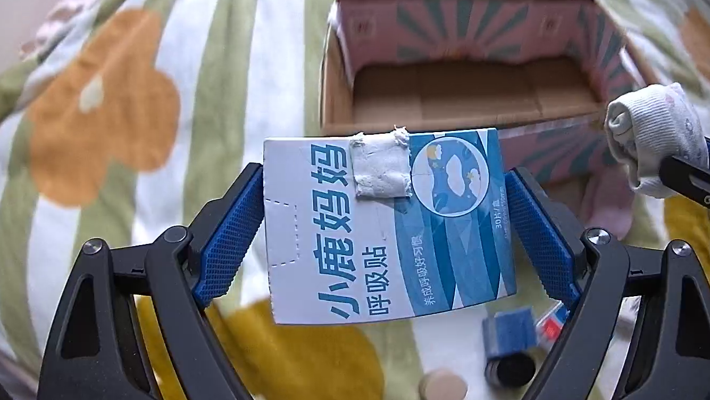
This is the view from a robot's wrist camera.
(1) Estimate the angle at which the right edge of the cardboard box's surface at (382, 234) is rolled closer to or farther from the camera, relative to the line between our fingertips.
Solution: farther by 6 degrees
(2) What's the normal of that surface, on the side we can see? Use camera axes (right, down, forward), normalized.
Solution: [0.03, -0.08, -1.00]
